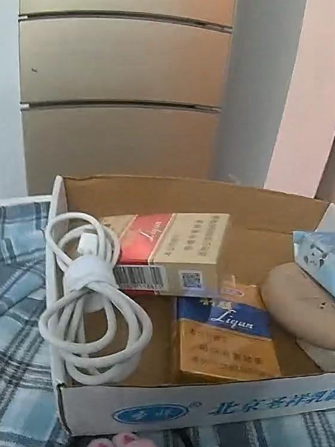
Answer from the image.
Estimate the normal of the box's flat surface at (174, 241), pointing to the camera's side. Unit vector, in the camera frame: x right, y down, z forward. (-0.15, -0.88, -0.46)
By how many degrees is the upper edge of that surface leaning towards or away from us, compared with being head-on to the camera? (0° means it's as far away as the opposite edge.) away by 60°
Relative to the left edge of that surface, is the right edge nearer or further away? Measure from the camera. nearer
